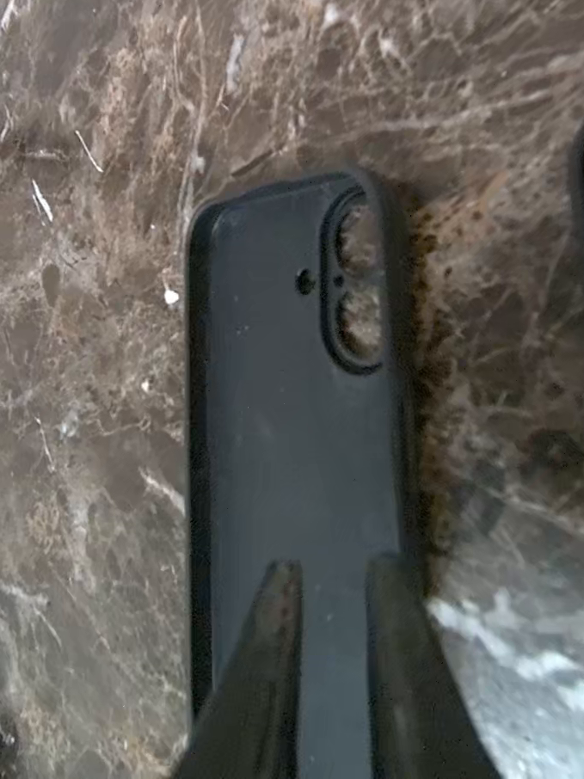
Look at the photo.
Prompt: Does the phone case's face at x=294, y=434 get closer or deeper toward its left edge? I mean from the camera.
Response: deeper

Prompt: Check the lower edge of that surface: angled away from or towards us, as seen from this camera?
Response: away

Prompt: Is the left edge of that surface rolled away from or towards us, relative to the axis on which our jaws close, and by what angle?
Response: 41° away

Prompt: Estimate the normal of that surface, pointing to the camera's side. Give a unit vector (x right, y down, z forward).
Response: [-0.70, 0.11, -0.70]

